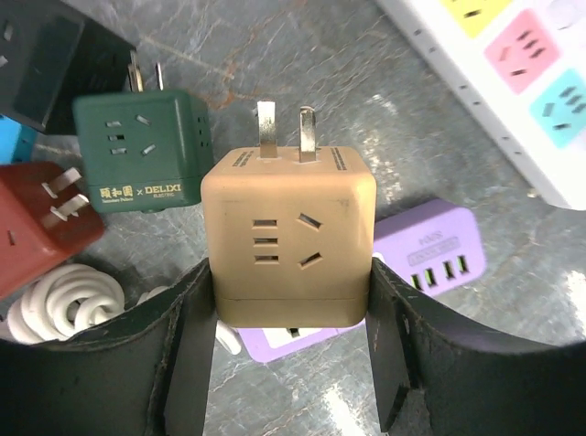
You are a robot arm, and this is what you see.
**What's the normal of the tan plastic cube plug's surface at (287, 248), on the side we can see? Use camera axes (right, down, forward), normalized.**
(-0.01, 0.36, -0.93)

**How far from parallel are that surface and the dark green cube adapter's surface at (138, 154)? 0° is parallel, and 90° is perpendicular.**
10°

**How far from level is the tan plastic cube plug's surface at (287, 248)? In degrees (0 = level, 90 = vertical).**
9°

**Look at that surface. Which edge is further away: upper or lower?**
Lower

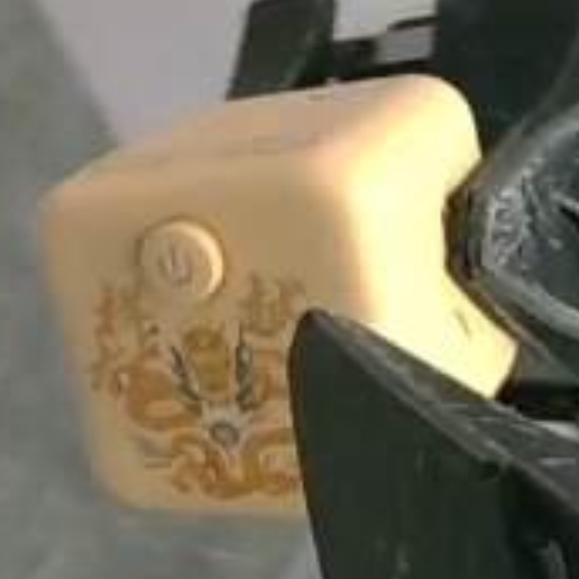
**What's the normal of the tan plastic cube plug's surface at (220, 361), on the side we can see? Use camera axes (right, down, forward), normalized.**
(-0.31, 0.33, -0.89)

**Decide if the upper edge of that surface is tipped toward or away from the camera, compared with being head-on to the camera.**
Toward

